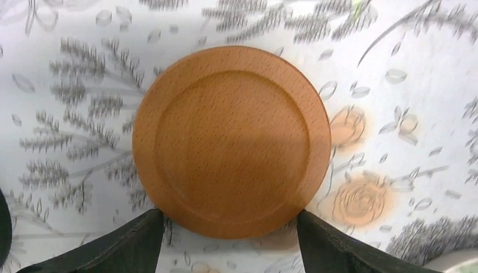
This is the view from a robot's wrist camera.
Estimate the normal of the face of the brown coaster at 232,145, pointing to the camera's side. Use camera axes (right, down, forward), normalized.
(0.02, 0.19, -0.98)

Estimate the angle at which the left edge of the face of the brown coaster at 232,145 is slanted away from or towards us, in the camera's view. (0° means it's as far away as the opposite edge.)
0°.

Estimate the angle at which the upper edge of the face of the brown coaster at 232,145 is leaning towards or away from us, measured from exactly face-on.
Towards us by 13°.

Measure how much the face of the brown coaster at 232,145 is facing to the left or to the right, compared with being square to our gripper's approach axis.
0°.

